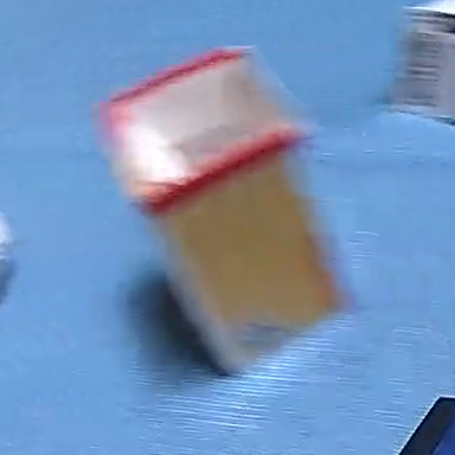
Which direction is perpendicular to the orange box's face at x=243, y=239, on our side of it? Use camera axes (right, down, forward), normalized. (0.34, 0.61, -0.72)
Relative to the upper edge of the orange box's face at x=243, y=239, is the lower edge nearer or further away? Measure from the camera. further away
